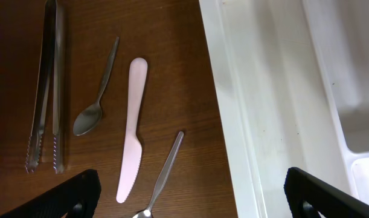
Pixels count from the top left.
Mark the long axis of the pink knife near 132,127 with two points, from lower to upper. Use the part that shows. 127,202 and 138,57
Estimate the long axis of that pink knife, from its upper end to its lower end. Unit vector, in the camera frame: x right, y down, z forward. x=-0.05, y=0.99, z=-0.09
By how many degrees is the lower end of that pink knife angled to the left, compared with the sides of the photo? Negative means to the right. 4
